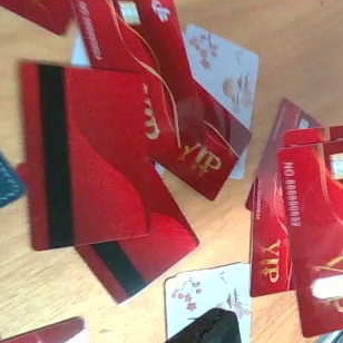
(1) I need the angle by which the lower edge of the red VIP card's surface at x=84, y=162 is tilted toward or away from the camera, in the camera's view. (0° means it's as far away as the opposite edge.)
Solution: toward by 1°
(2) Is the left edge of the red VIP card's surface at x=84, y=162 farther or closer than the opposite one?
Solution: closer
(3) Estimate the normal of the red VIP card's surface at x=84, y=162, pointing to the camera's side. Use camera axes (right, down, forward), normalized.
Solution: x=0.45, y=-0.01, z=-0.89
